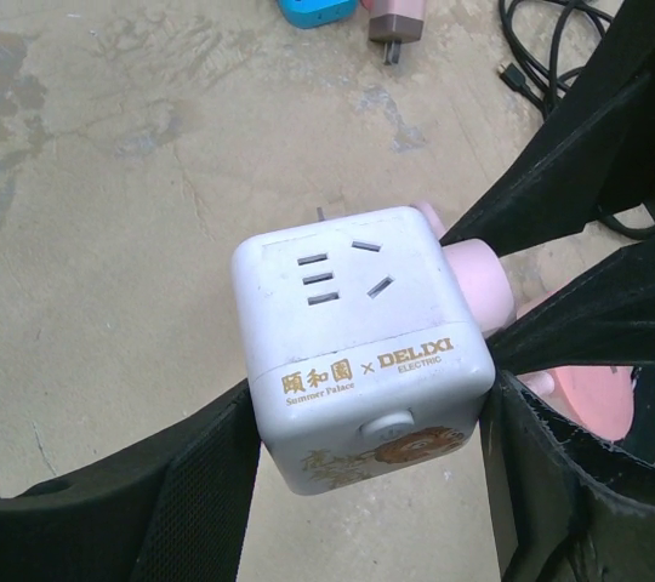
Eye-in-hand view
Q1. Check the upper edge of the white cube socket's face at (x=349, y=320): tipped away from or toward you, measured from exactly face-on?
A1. Away from me

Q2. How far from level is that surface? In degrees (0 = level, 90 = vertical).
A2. 25 deg

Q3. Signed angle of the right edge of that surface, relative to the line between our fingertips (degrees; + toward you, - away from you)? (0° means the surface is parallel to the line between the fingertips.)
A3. -2

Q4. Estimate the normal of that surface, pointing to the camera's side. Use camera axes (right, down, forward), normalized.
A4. (-0.09, -0.51, -0.86)

